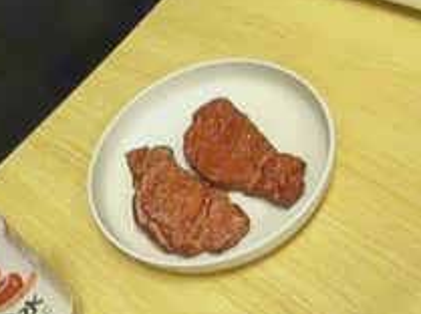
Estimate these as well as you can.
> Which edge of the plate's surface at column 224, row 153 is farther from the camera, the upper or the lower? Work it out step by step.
Normal (right, down, forward): x=-0.30, y=-0.58, z=-0.75
Result: The upper edge
